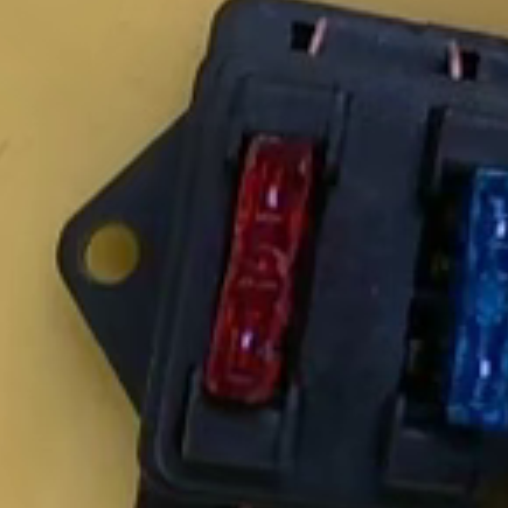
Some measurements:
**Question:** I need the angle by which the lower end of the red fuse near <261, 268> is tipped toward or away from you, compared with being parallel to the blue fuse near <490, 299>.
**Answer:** toward by 5°

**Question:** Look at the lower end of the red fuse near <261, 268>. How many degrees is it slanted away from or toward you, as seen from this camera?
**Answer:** toward by 4°

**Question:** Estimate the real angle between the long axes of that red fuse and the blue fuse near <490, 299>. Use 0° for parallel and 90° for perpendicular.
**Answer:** 6°

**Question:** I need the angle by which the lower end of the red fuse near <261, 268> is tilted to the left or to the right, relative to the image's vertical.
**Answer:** left by 10°

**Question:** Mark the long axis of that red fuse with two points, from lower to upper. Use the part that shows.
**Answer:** <238, 401> and <284, 136>

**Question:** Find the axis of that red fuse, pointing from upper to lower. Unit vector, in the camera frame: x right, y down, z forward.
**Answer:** [-0.17, 0.98, -0.08]

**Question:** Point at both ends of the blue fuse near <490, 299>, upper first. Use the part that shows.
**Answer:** <505, 171> and <474, 427>

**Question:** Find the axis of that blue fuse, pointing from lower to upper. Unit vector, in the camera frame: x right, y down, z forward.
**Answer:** [0.12, -0.99, 0.00]

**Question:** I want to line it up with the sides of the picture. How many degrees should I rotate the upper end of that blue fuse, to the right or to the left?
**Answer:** turn it left by 7°

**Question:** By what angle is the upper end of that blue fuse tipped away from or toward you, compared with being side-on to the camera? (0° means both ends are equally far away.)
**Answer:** toward by 1°

